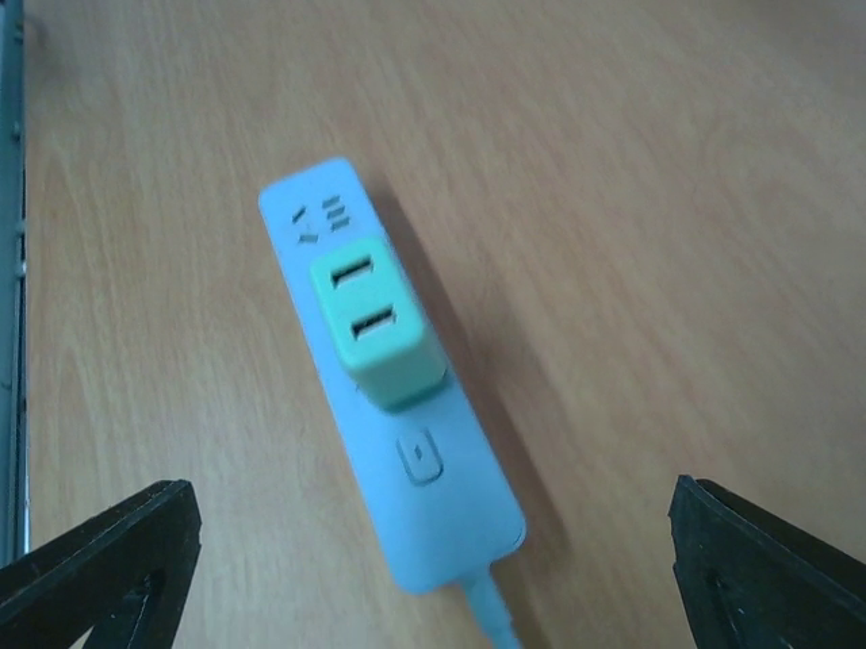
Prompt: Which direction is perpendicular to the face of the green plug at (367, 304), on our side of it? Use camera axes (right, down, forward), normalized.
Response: x=-0.14, y=-0.41, z=-0.90

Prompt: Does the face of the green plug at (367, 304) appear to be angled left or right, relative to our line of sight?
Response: Left.

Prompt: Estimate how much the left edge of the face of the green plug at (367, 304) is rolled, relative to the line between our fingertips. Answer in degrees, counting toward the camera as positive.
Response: -8

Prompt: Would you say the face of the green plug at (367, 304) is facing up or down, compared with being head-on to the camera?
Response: Up.

